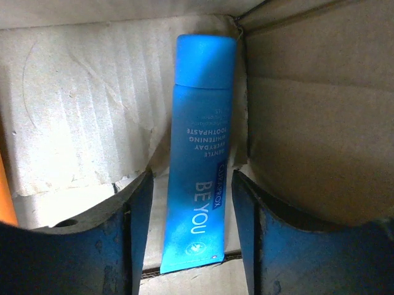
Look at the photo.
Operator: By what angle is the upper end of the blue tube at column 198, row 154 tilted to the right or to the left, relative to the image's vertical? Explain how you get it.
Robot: Ends: upper column 208, row 35; lower column 188, row 275
Result: 5° to the right
